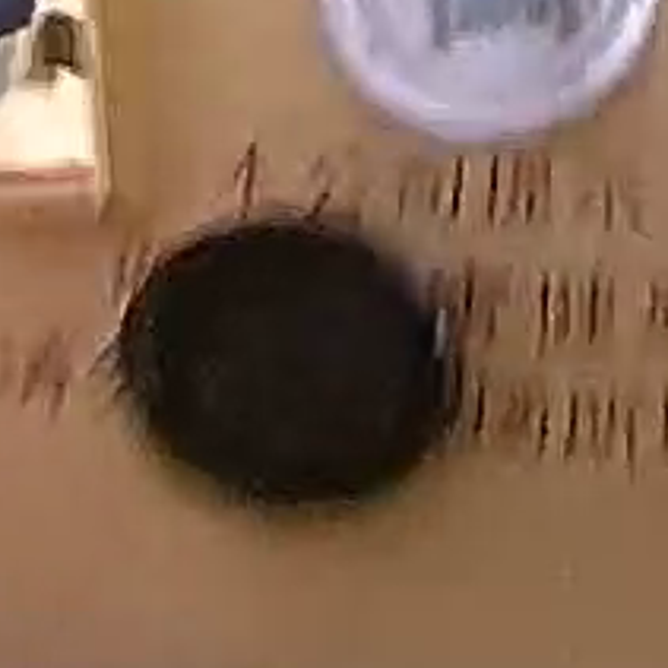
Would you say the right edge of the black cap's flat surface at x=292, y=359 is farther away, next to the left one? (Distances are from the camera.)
No

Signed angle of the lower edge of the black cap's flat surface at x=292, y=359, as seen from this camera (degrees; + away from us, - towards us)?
5

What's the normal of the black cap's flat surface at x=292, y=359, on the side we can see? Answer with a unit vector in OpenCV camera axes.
x=-0.22, y=0.07, z=-0.97

